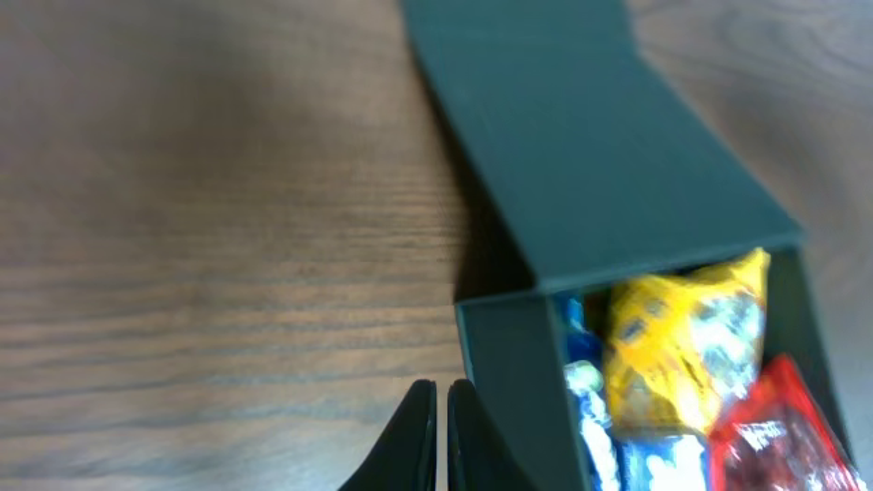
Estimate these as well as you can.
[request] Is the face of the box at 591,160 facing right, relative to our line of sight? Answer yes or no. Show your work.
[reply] Normal (right, down, forward): (0.30, -0.58, -0.76)
Result: yes
